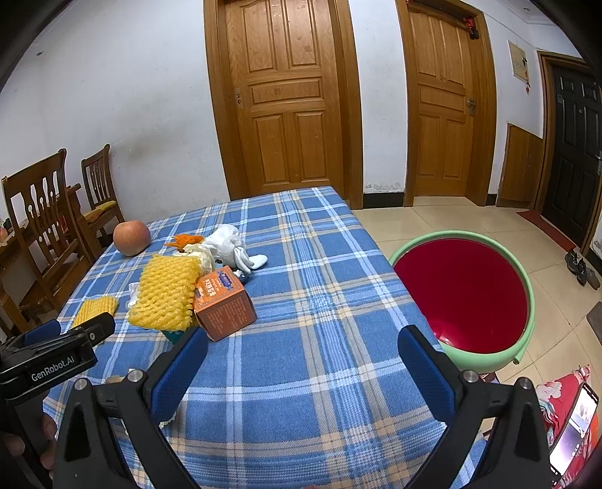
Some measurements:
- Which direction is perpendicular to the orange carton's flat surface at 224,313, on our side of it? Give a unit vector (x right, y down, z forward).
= (0.56, 0.39, -0.73)
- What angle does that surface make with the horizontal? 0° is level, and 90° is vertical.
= 89 degrees.
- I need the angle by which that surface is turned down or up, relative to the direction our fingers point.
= Down by 17 degrees.
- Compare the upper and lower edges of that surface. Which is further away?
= The lower edge.
